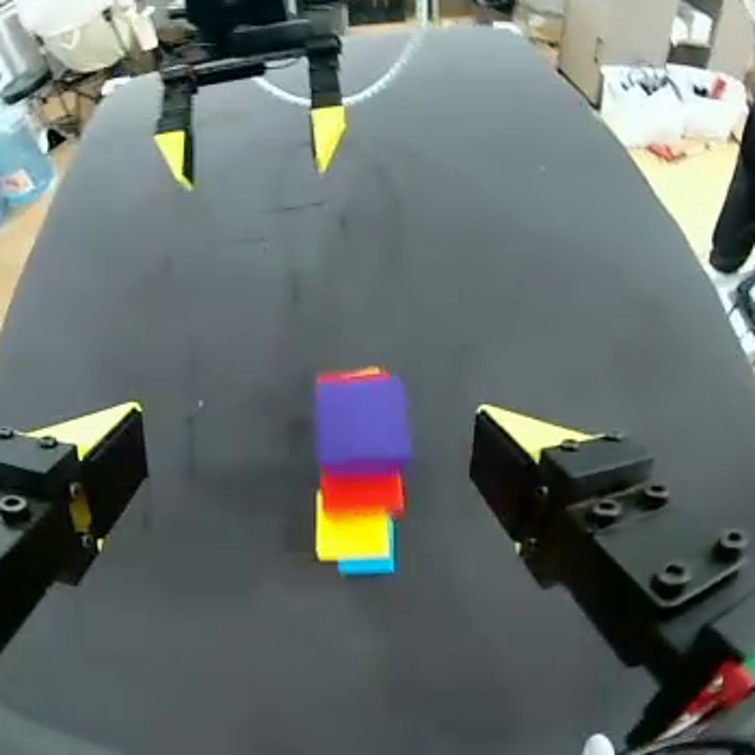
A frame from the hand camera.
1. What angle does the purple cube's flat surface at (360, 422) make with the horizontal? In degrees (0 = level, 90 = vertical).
12°
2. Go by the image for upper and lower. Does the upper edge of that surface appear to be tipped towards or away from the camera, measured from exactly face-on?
Away
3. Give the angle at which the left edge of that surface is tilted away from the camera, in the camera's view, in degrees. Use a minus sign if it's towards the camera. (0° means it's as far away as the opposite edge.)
6
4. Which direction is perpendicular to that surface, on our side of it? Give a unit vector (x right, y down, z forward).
x=-0.06, y=-0.58, z=-0.81
